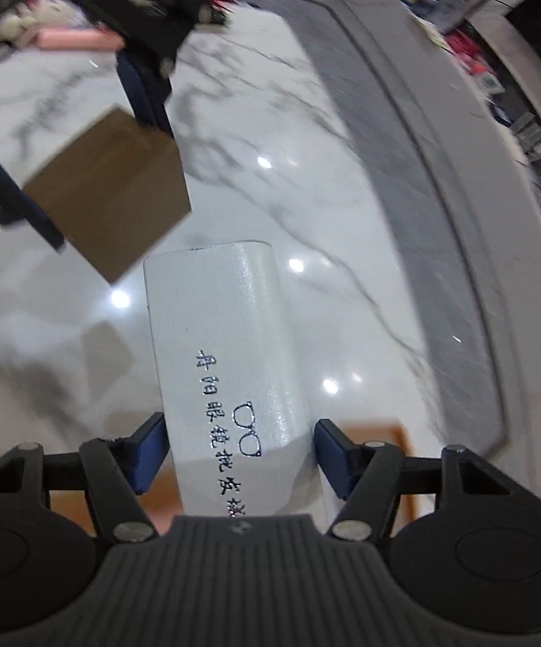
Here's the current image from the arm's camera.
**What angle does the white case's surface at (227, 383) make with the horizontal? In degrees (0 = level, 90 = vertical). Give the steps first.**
Normal (right, down, forward): (0.13, -0.16, -0.98)
Up: (0.43, -0.23, -0.87)
Result: 19 degrees

